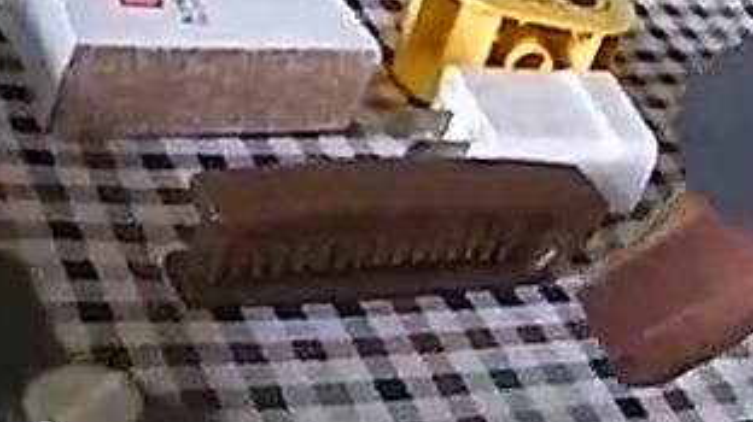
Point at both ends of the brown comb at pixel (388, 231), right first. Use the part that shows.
(606, 208) and (167, 247)
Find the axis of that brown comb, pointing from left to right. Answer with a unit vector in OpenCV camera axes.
(0.86, -0.04, 0.51)
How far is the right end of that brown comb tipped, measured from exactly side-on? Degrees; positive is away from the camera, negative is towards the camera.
32
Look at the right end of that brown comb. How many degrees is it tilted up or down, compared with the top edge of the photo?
Up by 5°.
